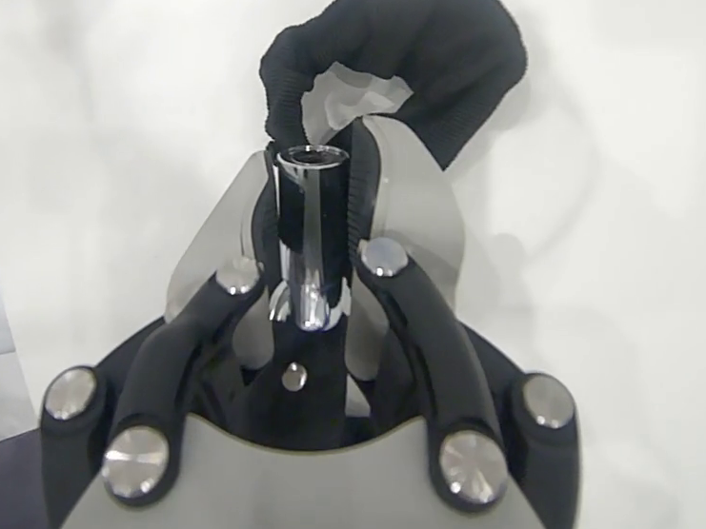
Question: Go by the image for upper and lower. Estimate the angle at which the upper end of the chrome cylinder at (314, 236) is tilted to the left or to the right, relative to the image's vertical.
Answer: left by 3°

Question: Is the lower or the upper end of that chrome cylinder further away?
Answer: lower

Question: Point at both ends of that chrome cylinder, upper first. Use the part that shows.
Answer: (310, 145) and (319, 331)

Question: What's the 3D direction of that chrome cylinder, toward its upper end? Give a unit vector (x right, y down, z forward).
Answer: [-0.03, -0.96, -0.28]

